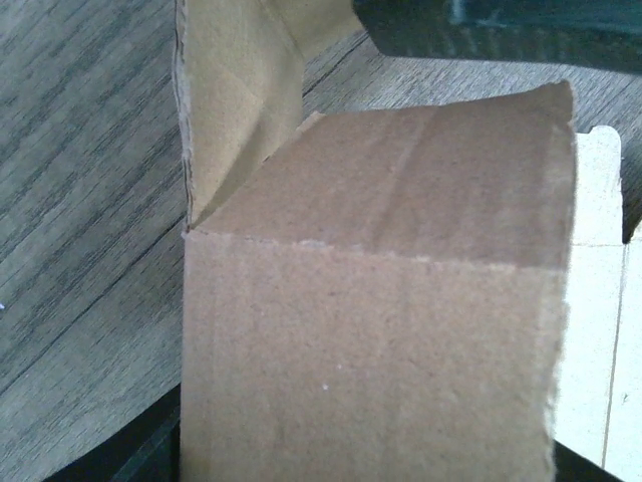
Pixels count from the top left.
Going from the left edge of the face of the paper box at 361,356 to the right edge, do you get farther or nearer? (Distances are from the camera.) nearer
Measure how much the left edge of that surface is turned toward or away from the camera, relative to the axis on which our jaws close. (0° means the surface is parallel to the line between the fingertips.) 21° away
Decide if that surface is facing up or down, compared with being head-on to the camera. down
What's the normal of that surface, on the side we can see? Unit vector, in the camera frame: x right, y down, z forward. [-0.37, 0.16, -0.92]
